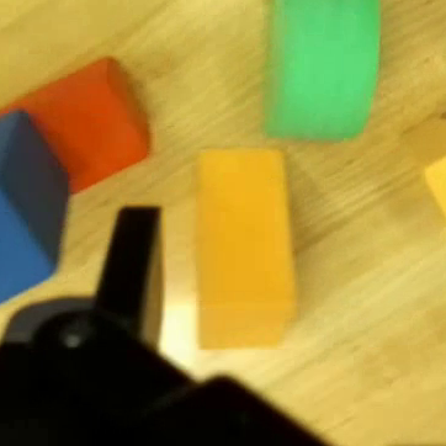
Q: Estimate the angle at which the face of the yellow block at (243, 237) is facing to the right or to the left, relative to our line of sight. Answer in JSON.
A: {"direction": "right", "degrees": 1}
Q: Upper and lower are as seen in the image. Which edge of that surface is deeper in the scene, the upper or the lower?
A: Upper.
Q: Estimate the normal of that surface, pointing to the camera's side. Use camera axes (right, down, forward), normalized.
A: [0.00, -0.35, -0.94]
